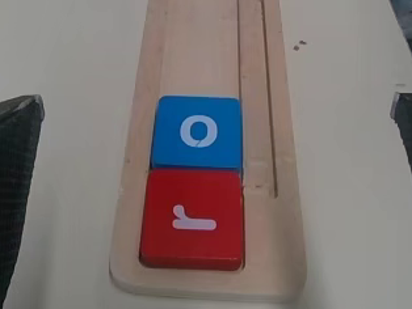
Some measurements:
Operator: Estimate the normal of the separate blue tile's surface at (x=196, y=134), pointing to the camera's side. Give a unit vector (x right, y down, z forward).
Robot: (0.00, -0.54, -0.84)
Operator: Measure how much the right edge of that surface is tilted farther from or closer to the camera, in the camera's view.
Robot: 1 degree closer
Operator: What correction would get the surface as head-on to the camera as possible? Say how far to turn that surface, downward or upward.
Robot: turn it 35 degrees down
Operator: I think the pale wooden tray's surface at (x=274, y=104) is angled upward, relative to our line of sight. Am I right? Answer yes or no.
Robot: yes
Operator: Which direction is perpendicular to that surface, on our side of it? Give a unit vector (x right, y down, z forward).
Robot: (-0.02, -0.55, -0.83)
